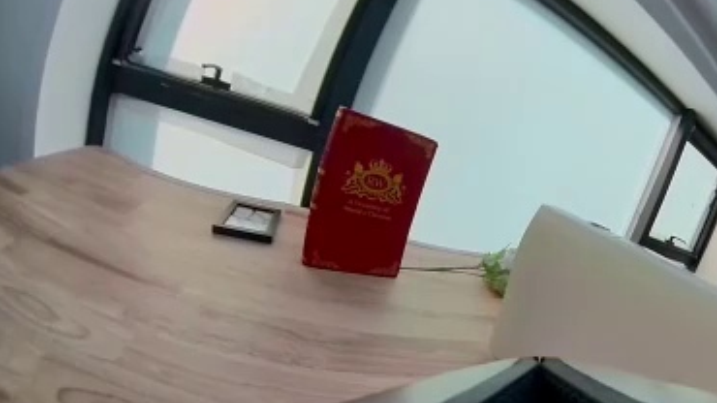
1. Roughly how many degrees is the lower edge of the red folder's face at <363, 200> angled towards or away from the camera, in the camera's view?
15° away from the camera
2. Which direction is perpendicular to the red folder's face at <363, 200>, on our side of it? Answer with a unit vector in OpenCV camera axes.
[0.02, 0.26, -0.97]
